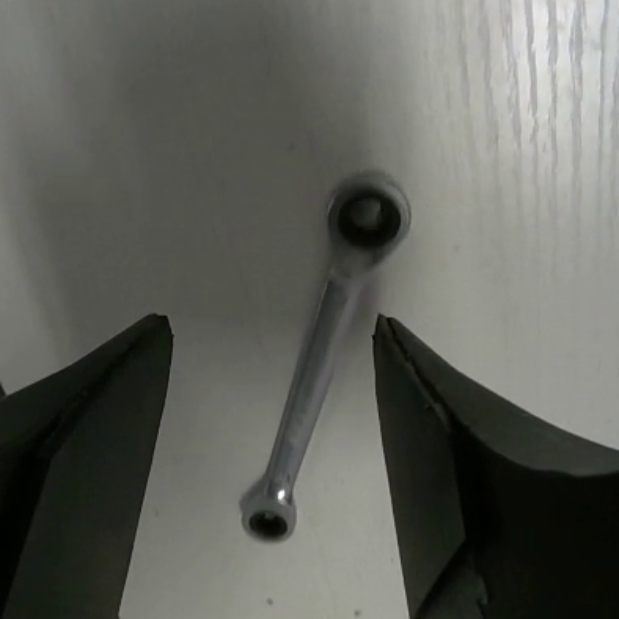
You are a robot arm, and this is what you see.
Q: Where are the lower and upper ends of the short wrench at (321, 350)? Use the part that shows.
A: (258, 537) and (379, 174)
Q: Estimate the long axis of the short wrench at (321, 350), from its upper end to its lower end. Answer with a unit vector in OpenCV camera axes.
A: [-0.26, 0.83, 0.50]
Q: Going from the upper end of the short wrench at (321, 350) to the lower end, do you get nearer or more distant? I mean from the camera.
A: more distant
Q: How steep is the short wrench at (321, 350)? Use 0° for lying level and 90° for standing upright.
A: 0 deg
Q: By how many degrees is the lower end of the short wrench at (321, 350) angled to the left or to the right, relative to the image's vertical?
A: to the left by 18 deg
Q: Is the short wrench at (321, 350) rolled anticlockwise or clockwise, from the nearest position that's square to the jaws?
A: clockwise
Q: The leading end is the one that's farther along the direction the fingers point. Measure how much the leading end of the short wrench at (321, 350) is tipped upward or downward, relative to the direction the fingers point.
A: upward by 66 deg
